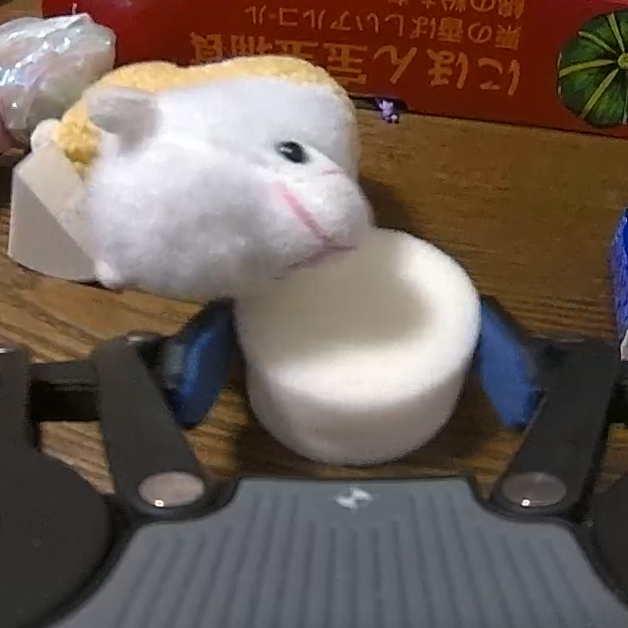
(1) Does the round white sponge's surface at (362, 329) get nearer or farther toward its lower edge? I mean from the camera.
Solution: Nearer.
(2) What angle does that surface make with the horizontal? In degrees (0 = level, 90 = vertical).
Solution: 4°.
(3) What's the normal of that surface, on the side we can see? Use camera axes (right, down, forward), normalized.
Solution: x=-0.02, y=-0.62, z=-0.78
